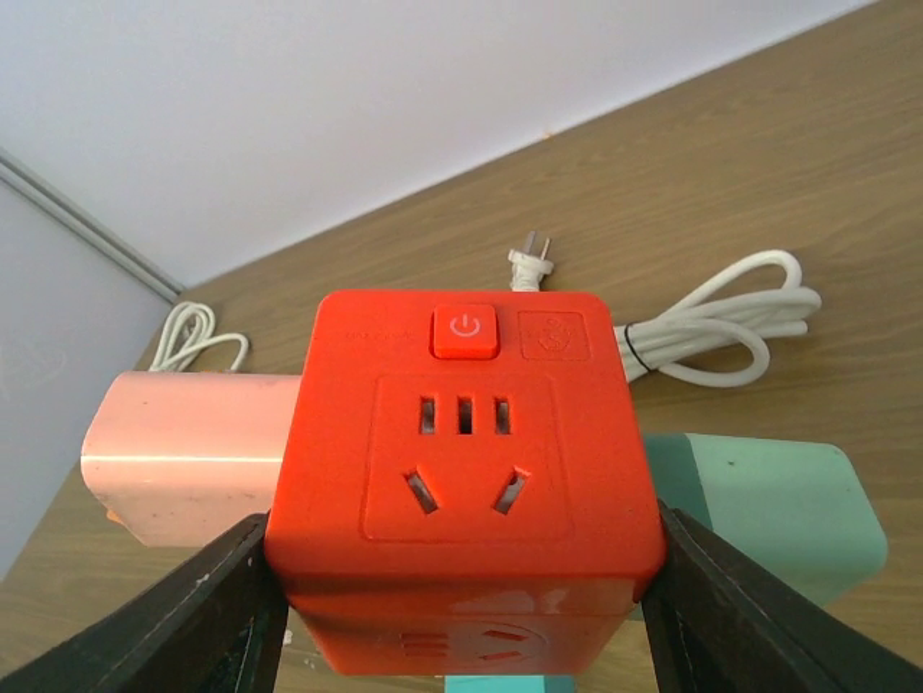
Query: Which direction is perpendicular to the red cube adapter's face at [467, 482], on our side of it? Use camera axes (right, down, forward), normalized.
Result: [0.01, -0.64, -0.77]
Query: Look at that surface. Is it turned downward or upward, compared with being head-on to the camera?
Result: Upward.
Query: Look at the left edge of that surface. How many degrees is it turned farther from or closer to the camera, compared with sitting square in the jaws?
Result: 1 degree closer to the camera.
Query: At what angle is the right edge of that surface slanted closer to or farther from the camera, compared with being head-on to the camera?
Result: 1 degree farther from the camera.
